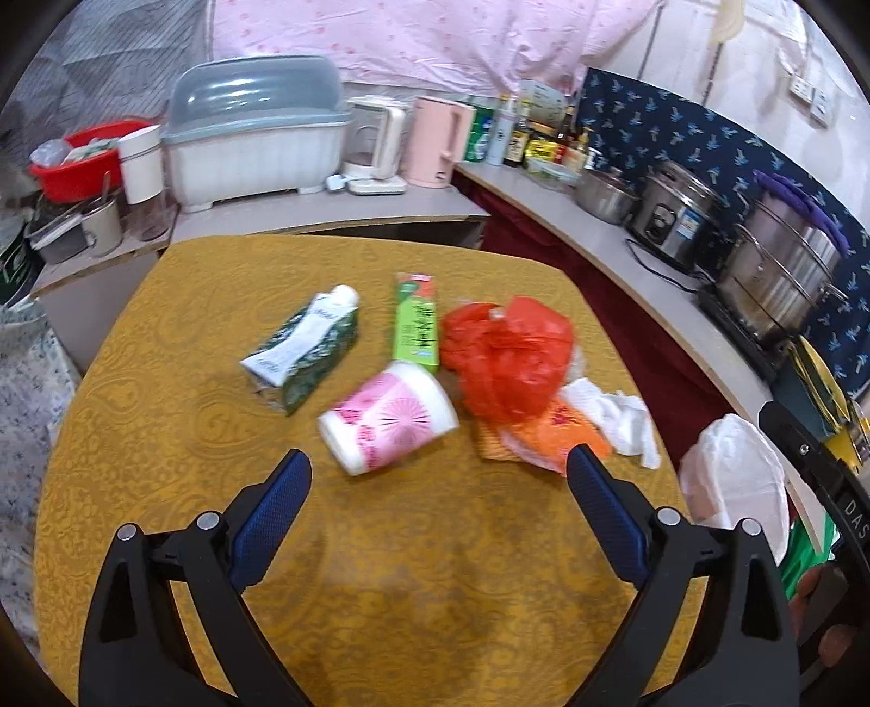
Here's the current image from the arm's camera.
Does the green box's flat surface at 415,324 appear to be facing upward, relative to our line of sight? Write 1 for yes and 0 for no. 1
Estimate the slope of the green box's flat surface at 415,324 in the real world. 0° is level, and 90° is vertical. 2 degrees
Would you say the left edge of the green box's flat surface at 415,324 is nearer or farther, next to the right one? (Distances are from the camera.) nearer
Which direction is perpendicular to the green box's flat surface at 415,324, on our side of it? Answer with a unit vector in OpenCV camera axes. [0.21, -0.69, -0.69]
